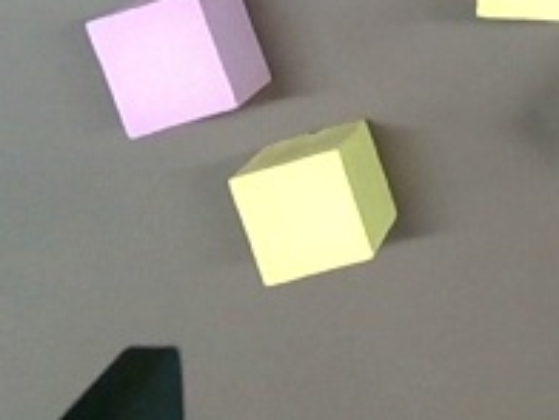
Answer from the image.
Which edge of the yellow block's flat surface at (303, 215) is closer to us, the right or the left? the right edge
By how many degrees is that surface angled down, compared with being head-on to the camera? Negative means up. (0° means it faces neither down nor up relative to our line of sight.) 18
